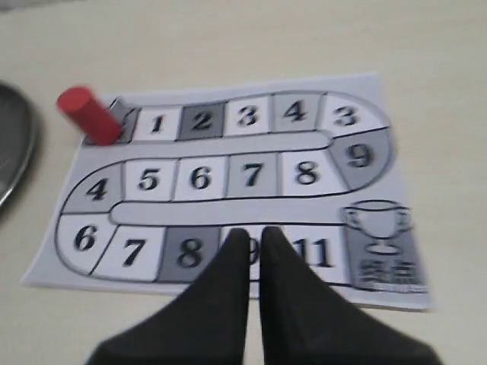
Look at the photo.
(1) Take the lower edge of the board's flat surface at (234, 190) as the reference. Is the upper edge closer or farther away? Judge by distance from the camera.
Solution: farther away
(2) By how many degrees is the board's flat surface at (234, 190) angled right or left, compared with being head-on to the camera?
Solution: 13° left
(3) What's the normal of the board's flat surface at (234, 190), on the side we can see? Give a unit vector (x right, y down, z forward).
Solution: x=-0.18, y=-0.53, z=-0.83
